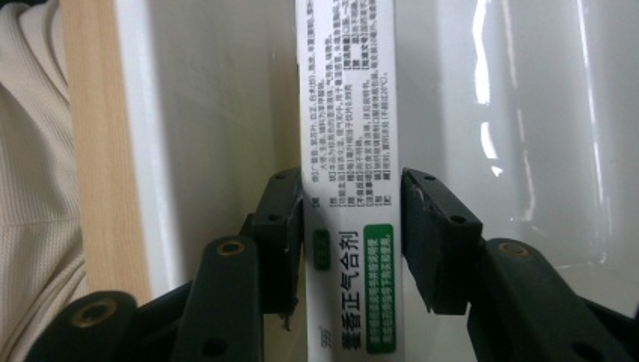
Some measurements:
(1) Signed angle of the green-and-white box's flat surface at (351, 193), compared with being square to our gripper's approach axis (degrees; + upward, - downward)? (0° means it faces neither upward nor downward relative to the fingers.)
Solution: 16
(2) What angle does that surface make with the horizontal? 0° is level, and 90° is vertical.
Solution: 3°
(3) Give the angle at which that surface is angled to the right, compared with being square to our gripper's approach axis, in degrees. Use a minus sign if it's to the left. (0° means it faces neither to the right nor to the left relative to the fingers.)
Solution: -6
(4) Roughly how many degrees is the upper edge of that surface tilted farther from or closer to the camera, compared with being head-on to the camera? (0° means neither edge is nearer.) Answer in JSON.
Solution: {"direction": "closer", "degrees": 5}
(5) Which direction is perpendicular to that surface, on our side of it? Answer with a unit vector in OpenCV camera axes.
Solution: [-0.09, 0.04, -1.00]
